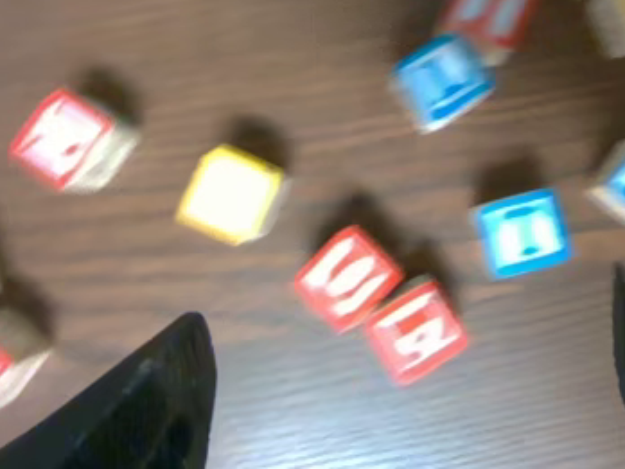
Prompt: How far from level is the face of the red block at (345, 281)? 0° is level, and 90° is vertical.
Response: 1 degree

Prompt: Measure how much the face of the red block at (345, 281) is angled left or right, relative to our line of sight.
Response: Left by 5 degrees

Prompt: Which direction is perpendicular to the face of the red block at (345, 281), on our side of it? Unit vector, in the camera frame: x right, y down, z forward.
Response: (-0.14, 0.05, -0.99)

